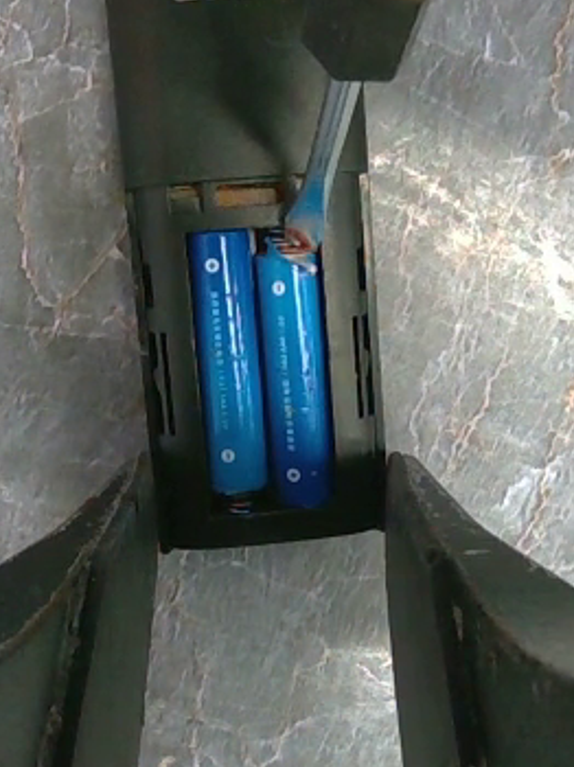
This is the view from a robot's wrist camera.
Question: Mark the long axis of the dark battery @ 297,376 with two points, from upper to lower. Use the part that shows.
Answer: 288,245 and 306,508

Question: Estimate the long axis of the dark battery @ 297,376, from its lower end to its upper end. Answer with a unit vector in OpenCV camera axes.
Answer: [-0.07, -0.99, -0.15]

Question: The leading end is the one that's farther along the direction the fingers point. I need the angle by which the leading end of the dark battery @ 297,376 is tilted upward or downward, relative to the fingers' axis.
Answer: Up by 48°.

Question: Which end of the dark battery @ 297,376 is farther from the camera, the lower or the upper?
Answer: Lower.

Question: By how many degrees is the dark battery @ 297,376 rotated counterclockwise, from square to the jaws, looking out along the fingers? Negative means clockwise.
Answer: 5

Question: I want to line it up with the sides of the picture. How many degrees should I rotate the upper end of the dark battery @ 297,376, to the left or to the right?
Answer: Turn it right by 4°.

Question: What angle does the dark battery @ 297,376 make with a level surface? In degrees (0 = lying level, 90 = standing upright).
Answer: 1°.

